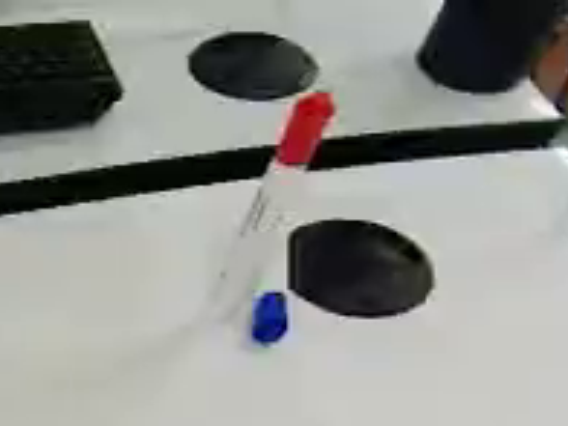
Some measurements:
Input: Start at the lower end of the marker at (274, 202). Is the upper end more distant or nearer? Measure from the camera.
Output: Nearer
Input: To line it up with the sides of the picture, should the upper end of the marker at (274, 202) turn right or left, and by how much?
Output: Turn it 23 degrees left
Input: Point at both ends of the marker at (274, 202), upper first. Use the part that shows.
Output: (320, 92) and (231, 300)
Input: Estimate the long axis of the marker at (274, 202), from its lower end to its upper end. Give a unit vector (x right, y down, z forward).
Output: (0.26, -0.79, -0.55)
